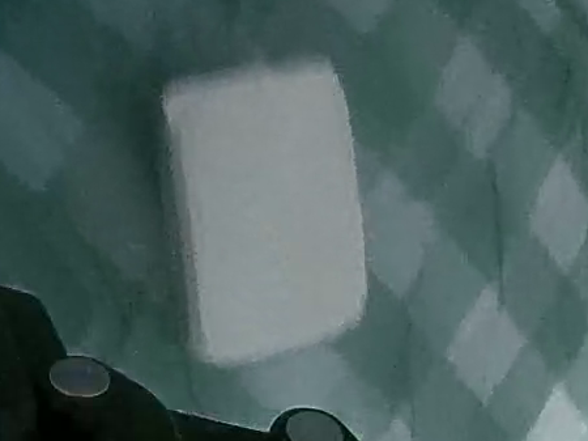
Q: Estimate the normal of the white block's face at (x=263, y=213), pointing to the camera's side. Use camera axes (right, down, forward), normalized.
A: [0.42, 0.10, -0.90]
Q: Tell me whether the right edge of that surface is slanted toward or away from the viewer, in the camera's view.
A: Away.
